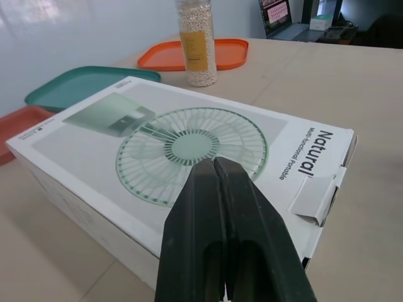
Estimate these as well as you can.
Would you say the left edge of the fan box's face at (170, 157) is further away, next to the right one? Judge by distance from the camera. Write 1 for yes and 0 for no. 1
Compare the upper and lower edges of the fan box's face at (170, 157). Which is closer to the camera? Lower.
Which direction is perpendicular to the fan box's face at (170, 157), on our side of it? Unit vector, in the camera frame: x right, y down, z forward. (-0.07, -0.76, -0.64)
